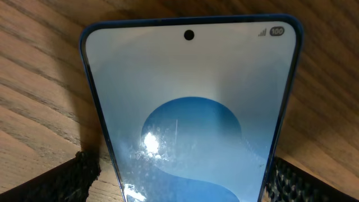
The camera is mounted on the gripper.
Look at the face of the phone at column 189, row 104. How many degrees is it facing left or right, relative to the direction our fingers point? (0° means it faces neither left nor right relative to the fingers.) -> 1 degree right.
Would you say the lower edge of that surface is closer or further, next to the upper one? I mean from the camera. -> Further.
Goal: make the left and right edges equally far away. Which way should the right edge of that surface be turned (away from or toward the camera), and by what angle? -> Turn it 4 degrees toward the camera.
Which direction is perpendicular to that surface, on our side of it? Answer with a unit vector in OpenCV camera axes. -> [0.02, 0.41, -0.91]
